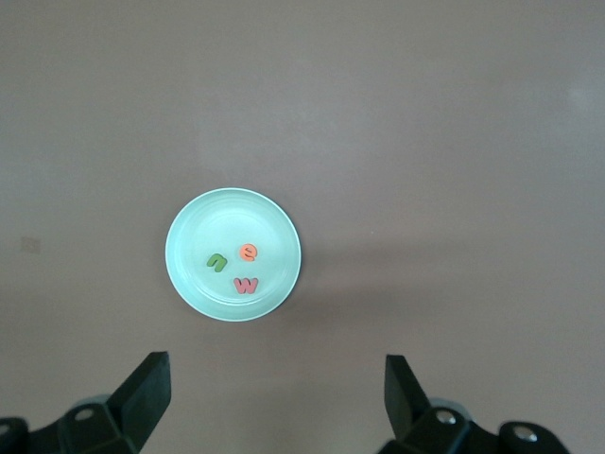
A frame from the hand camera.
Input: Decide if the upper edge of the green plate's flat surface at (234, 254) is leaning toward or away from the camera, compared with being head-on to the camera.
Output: toward the camera
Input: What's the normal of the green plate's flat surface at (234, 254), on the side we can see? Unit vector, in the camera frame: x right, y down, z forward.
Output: [-0.03, 0.09, -1.00]
